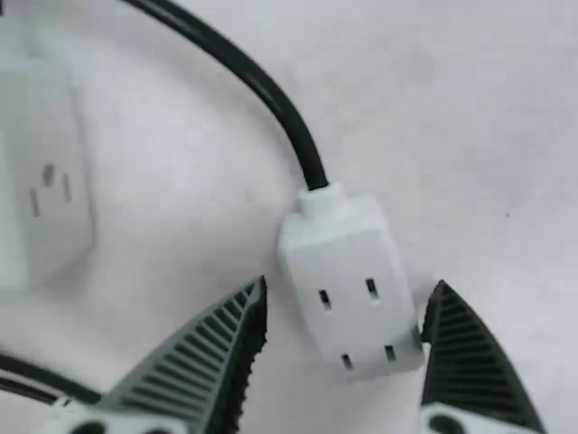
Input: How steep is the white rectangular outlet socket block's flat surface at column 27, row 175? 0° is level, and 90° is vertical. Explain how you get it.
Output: Normal (right, down, forward): x=1.00, y=0.04, z=-0.05
Up: x=-0.03, y=0.40, z=-0.92
Result: 88°
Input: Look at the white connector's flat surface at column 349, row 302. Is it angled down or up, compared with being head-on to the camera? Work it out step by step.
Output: Normal (right, down, forward): x=-0.07, y=0.35, z=-0.93
Result: down
